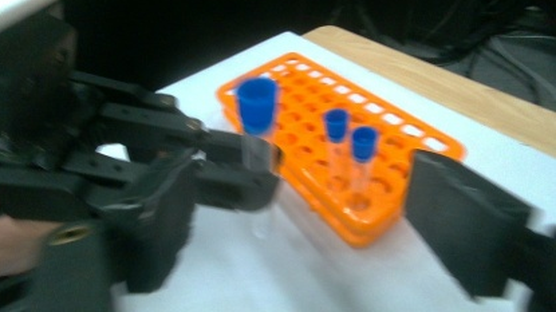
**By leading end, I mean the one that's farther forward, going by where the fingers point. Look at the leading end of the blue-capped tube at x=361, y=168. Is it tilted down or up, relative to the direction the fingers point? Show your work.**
Ends: lower x=357, y=209; upper x=366, y=127
Axis, upper to lower (right, down, forward): x=0.15, y=0.64, z=0.75
Fingers: x=-0.03, y=-0.32, z=0.95
Result: Down.

